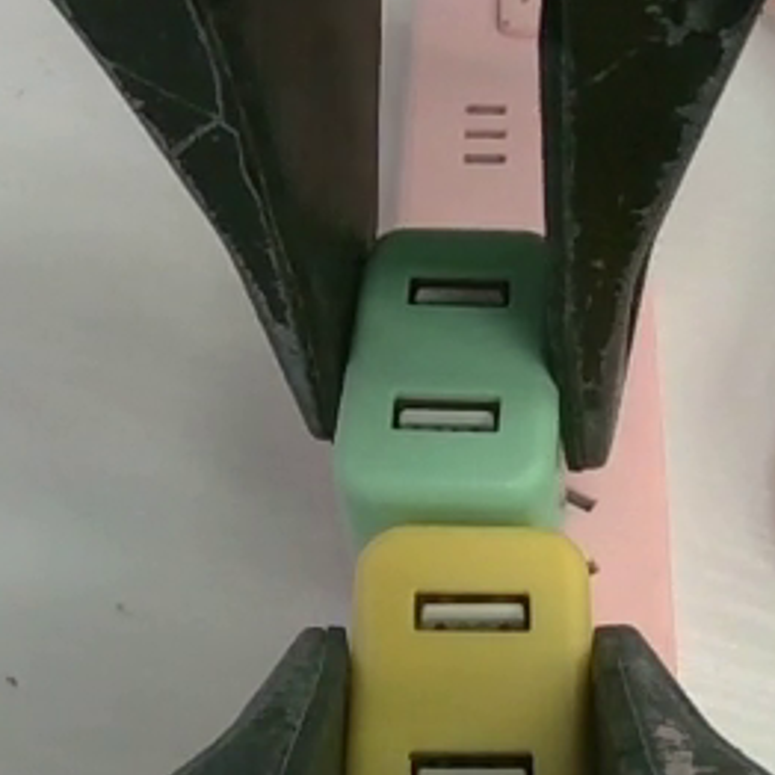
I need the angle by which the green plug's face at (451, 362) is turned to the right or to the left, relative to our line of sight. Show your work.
Normal (right, down, forward): (-0.07, -0.51, -0.86)
Result: 2 deg to the left.
